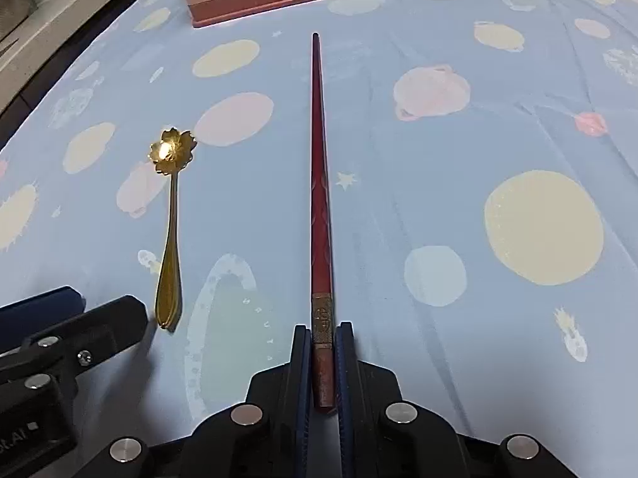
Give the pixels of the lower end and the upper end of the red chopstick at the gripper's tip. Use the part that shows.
325,413 and 315,33
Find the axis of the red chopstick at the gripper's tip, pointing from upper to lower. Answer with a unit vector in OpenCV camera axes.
x=0.02, y=0.82, z=-0.57
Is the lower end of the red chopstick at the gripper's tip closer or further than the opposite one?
closer
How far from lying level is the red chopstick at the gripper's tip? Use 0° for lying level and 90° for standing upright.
1 deg
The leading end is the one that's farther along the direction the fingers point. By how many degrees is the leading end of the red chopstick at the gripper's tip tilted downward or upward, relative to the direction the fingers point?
41 deg upward
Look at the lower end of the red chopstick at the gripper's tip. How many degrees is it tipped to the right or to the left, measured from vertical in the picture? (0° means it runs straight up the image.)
2 deg to the right
